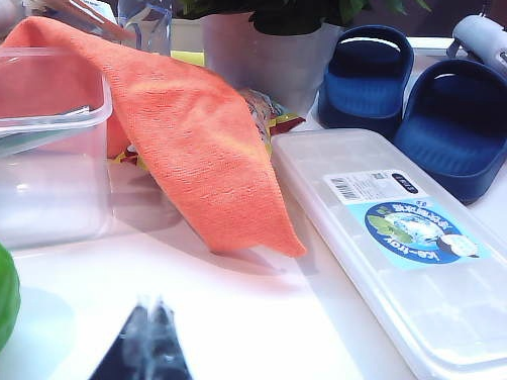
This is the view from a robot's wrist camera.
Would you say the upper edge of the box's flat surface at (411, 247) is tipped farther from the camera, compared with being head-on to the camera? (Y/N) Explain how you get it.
Normal (right, down, forward): x=0.04, y=-0.81, z=-0.59
Result: Y
